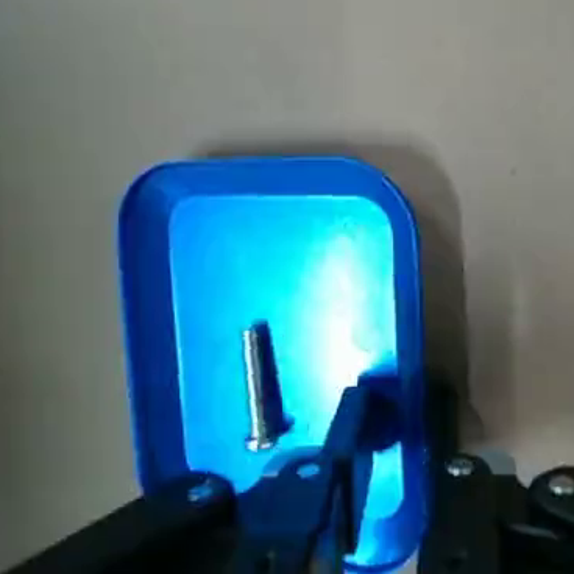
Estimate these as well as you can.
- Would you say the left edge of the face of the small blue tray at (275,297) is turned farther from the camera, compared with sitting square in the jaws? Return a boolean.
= True
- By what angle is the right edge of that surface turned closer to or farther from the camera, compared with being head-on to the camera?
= 28° closer to the camera.
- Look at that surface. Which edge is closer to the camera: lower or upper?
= The upper edge.
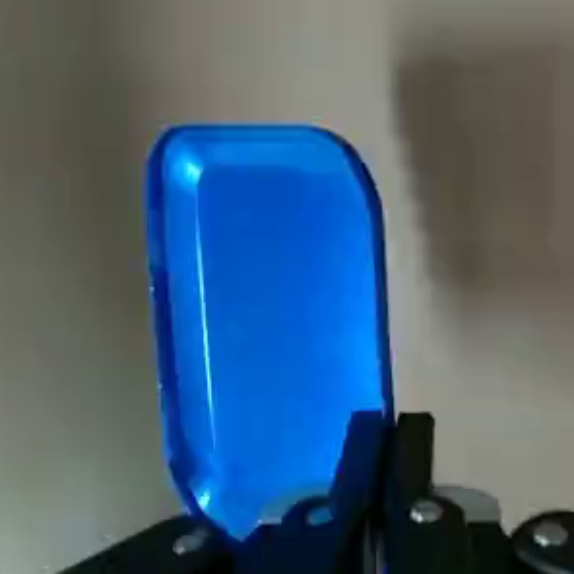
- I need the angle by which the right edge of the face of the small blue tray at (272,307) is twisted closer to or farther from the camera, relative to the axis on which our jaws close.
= 5° closer to the camera.
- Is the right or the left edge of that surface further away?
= The left edge.
